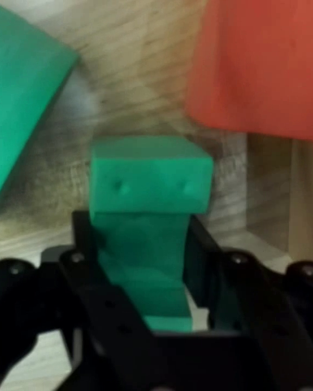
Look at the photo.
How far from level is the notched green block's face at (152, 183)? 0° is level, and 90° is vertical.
6°
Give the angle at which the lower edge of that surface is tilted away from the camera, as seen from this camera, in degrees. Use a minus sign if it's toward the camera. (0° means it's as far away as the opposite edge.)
22
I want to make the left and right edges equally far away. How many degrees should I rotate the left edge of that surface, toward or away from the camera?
turn it away from the camera by 6°
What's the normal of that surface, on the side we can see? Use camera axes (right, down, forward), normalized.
[0.10, 0.40, -0.91]
